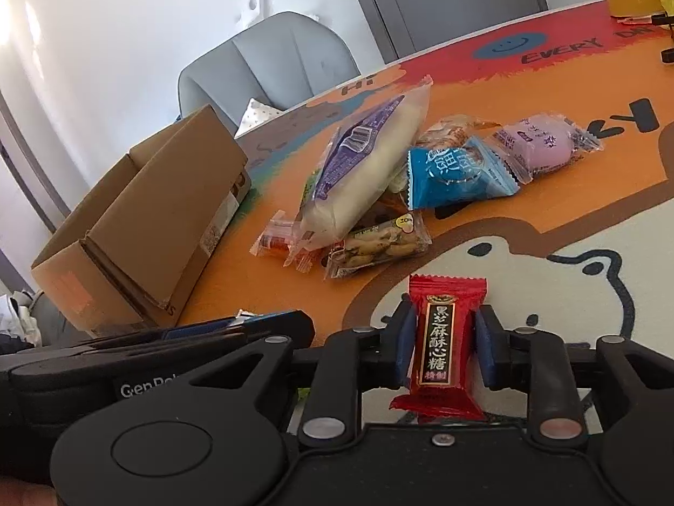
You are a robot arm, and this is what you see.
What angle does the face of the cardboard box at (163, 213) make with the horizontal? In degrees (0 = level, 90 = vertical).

86°.

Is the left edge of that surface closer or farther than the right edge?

Closer.

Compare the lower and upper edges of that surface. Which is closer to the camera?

The lower edge.

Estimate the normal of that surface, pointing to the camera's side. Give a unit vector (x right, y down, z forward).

x=0.82, y=-0.28, z=-0.51

